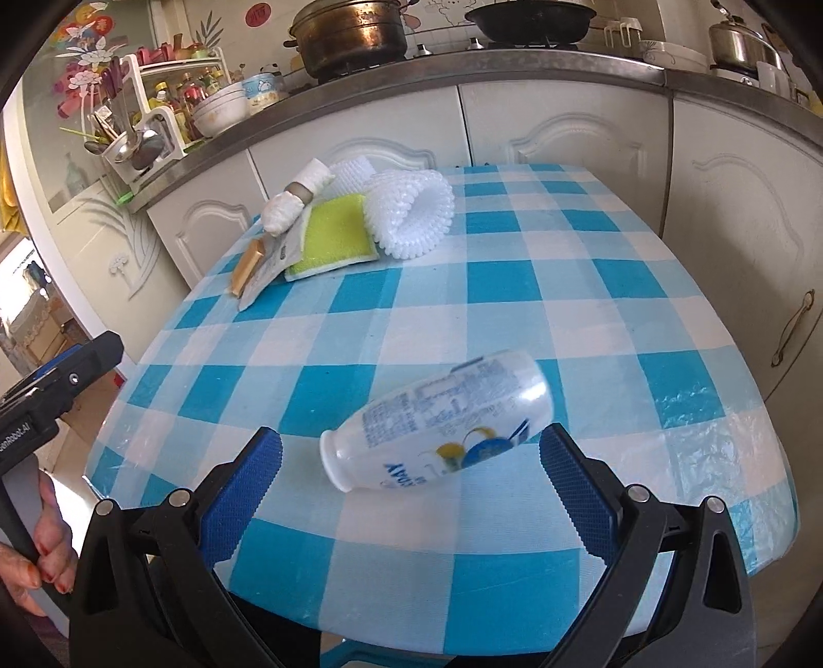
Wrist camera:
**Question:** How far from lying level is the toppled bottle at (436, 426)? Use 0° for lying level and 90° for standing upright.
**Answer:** 10 degrees

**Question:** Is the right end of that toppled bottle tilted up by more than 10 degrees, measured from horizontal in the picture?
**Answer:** yep

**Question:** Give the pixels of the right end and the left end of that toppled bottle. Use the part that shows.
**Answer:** (543, 372) and (325, 473)

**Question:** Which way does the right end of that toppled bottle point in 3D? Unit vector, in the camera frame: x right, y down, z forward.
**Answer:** (0.89, -0.44, -0.05)

